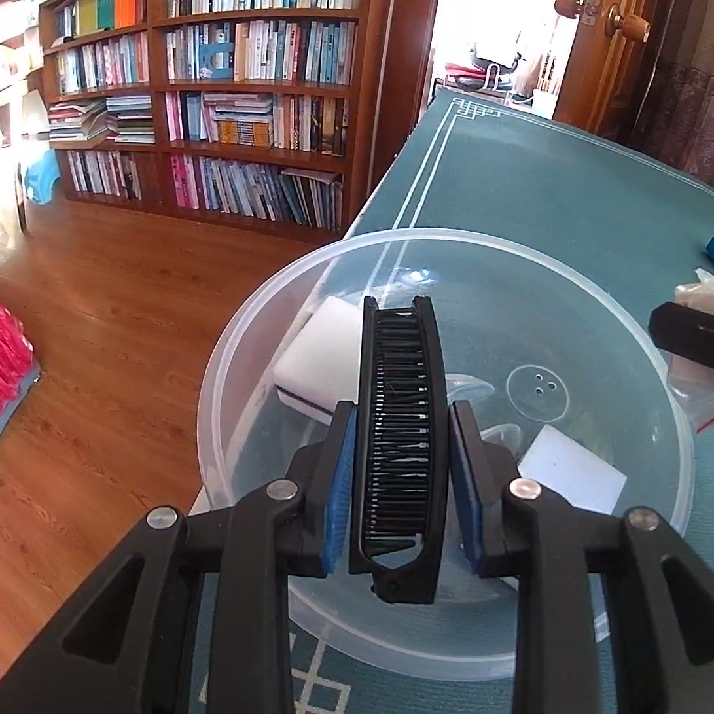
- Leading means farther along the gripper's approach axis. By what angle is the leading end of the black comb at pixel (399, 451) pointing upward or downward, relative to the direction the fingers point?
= 35° up
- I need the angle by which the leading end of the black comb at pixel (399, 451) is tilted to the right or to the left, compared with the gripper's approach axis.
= 2° right
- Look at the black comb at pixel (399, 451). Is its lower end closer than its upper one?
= Yes
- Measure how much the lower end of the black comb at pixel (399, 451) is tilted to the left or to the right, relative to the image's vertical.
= 2° left
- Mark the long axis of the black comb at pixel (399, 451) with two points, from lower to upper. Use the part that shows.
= (394, 603) and (405, 296)
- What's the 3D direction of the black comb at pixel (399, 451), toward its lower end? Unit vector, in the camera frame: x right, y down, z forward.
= (-0.10, 0.84, -0.54)
